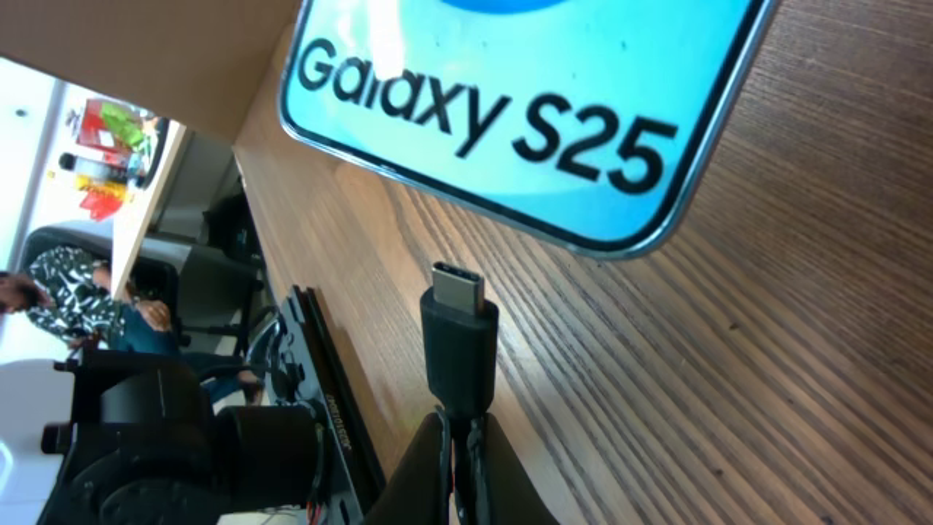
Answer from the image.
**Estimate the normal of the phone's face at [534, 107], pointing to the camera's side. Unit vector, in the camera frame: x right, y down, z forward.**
(-0.47, -0.05, -0.88)

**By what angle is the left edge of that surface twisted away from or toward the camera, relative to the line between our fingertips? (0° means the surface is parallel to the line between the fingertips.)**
away by 28°

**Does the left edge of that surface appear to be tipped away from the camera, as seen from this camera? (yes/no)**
yes

